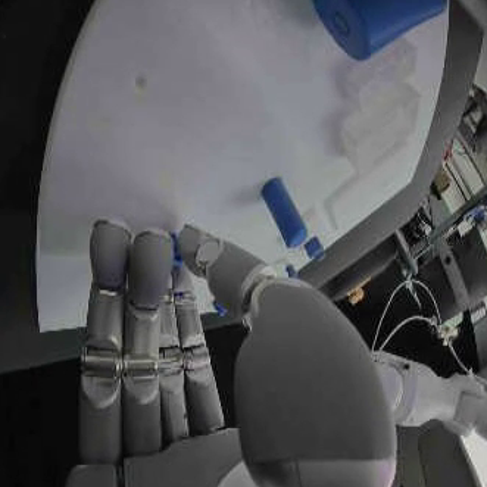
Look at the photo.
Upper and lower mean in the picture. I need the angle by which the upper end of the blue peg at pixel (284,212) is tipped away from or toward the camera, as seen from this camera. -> 28° away from the camera
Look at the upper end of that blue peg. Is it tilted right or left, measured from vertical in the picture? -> Left
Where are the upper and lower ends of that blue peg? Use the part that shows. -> (266,181) and (301,245)
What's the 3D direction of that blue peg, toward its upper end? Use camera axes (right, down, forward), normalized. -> [-0.42, -0.78, 0.46]
